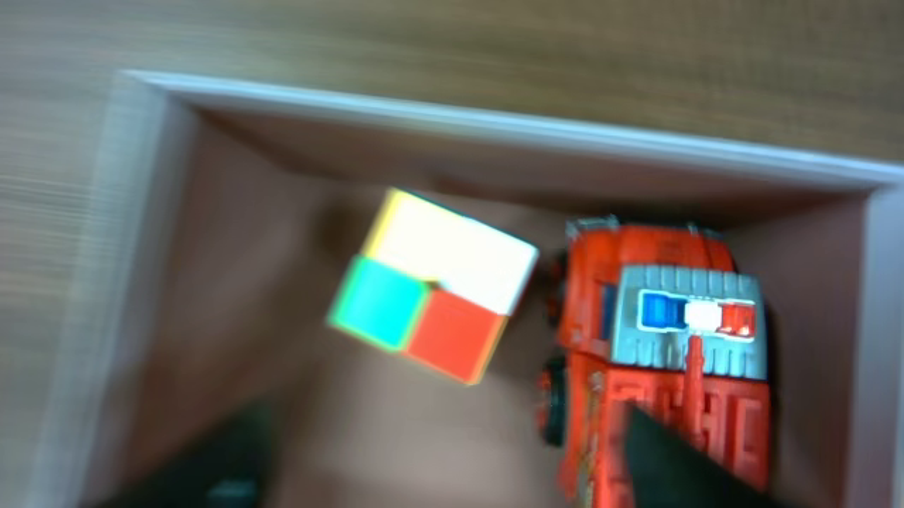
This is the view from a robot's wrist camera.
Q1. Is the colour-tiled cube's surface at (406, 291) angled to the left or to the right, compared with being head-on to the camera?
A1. to the left

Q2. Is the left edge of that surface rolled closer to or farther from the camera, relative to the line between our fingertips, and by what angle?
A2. 7° farther from the camera

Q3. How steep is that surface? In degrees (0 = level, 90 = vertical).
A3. 2°

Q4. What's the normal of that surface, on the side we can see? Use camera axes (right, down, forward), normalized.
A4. x=-0.11, y=-0.10, z=-0.99

